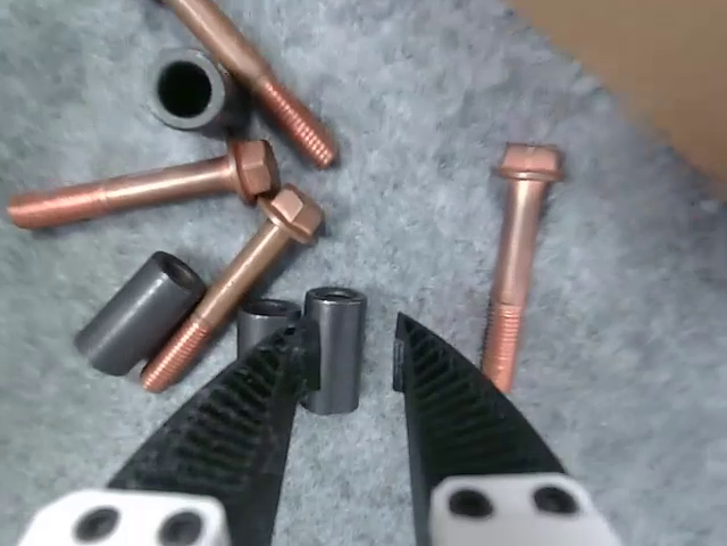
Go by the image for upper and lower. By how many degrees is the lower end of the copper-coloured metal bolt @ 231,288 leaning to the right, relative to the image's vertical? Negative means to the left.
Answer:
-39
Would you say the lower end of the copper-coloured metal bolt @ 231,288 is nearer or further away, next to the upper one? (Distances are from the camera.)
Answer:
Further away.
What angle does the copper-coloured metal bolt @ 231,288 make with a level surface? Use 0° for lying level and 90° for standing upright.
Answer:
4 deg.
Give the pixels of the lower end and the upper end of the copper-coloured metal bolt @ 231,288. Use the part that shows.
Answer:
148,391 and 306,194
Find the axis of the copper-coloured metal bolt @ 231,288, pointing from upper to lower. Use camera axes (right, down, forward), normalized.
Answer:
(-0.64, 0.74, 0.21)
